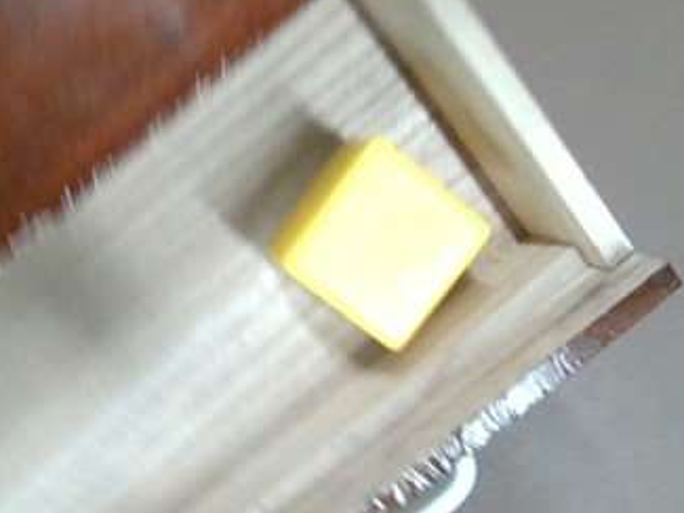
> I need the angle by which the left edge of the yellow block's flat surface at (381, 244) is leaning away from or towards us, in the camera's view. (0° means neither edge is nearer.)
14° towards
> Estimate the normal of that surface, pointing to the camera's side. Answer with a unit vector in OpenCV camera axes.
(0.19, 0.09, -0.98)
